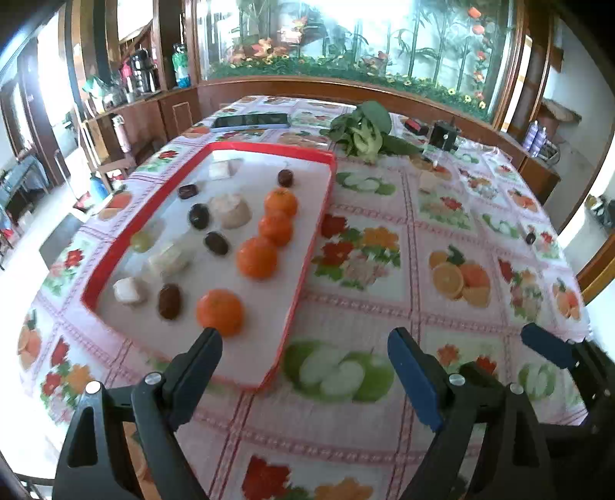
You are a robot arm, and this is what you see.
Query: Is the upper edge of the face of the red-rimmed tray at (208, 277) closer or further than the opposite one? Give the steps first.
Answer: Normal (right, down, forward): x=0.07, y=-0.63, z=-0.77
Result: further
